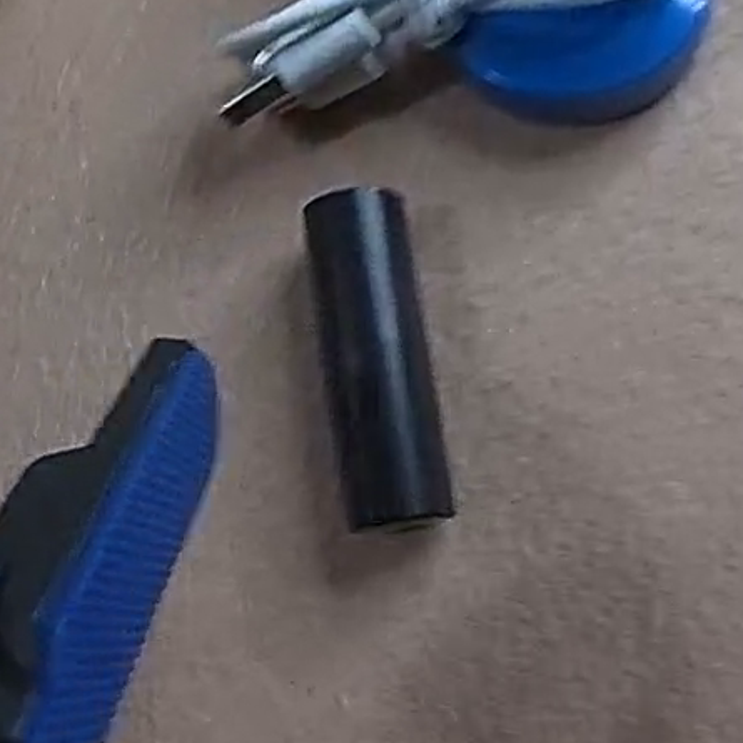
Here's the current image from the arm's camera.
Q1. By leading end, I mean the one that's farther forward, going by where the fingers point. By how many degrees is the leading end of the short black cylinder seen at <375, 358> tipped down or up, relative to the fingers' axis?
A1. 51 deg up

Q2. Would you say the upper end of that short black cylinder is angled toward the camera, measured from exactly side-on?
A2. no

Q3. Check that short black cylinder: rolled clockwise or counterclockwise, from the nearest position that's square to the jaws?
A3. counterclockwise

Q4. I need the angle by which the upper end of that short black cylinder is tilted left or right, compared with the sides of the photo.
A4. 7 deg left

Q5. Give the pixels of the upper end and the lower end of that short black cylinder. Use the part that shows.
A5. <355, 187> and <398, 528>

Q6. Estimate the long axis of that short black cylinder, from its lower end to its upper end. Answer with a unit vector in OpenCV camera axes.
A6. (-0.12, -0.98, 0.17)

